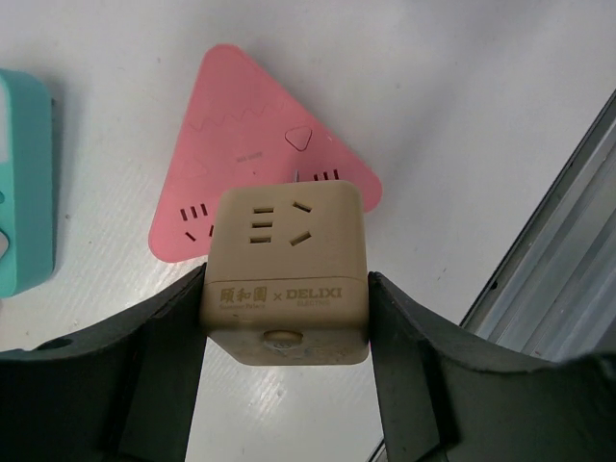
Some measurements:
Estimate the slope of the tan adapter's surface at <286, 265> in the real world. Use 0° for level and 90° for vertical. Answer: 40 degrees
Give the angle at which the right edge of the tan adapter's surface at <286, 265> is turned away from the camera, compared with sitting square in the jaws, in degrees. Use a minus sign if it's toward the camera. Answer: -7
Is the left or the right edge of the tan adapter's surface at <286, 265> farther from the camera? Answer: left
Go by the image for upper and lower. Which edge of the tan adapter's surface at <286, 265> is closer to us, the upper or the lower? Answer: lower
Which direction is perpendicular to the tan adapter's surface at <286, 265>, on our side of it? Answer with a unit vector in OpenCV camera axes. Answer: x=-0.12, y=-0.55, z=-0.82
